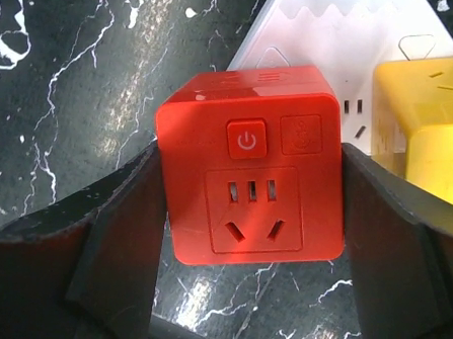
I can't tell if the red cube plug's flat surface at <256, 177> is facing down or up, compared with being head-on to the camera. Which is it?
Down.
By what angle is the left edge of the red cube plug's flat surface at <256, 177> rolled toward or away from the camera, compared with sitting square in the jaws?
Away by 1 degree.
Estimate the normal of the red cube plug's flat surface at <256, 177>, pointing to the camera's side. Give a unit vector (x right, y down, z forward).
[-0.10, 0.41, -0.91]
